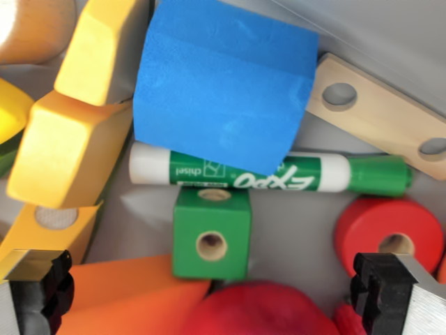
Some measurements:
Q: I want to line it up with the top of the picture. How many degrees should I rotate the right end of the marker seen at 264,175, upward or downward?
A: turn it 1° up
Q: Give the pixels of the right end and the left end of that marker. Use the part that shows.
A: 411,177 and 129,172
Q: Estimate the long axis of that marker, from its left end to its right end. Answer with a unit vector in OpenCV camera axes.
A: (1.00, 0.02, 0.00)
